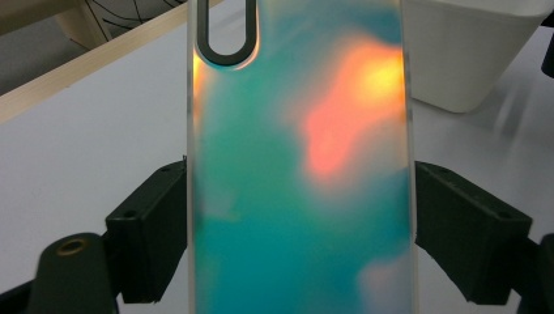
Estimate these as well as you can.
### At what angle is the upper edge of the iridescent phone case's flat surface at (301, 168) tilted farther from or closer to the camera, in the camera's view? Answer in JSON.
{"direction": "closer", "degrees": 5}

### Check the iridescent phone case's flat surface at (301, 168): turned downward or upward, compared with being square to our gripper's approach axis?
up

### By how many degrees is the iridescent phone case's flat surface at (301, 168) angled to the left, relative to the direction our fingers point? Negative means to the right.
-3

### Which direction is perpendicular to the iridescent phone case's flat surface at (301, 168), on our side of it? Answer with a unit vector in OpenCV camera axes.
[0.06, 0.04, -1.00]

